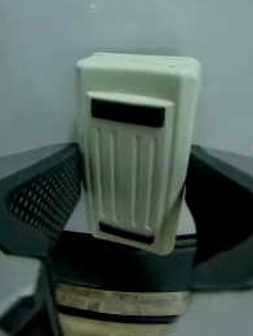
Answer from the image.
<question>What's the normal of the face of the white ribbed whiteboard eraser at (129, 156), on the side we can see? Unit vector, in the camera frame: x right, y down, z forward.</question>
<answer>x=-0.27, y=0.55, z=-0.79</answer>
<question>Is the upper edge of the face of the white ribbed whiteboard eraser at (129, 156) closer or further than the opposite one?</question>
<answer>closer</answer>
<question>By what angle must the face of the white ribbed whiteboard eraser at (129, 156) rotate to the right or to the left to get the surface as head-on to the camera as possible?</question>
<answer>turn it 17 degrees to the right</answer>
